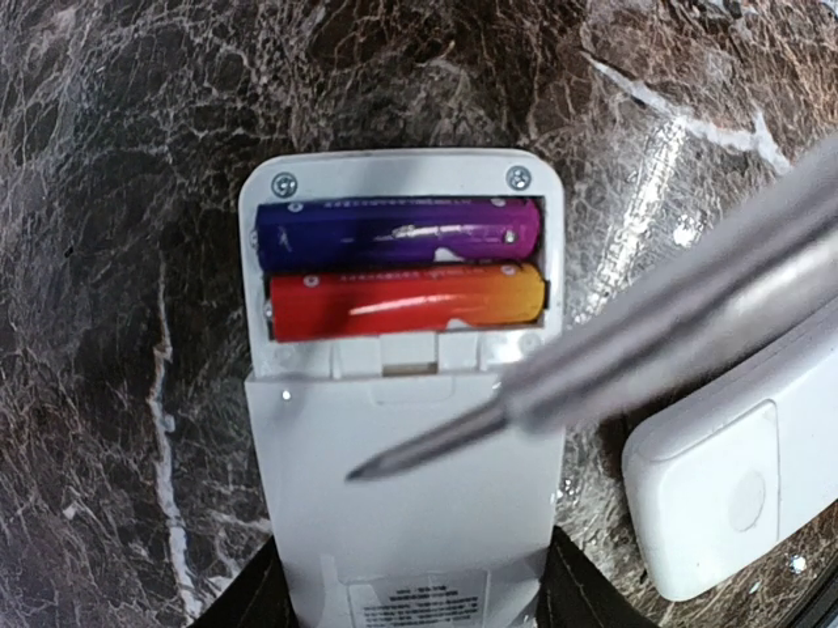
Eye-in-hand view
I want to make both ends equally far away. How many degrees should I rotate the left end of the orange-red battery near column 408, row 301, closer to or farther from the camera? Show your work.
Ends: left column 271, row 313; right column 545, row 291
Axis, right to left (right, down, forward): (-0.99, 0.08, -0.13)
Result: turn it farther from the camera by 7°
